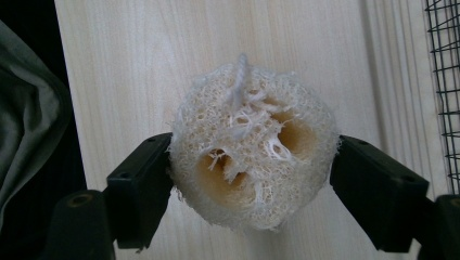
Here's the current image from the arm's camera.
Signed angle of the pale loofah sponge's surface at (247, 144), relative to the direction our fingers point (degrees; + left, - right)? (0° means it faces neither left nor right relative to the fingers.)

0

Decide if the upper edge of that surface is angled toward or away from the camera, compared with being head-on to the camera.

toward

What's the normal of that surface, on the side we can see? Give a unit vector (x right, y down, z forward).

[0.01, 0.21, -0.98]

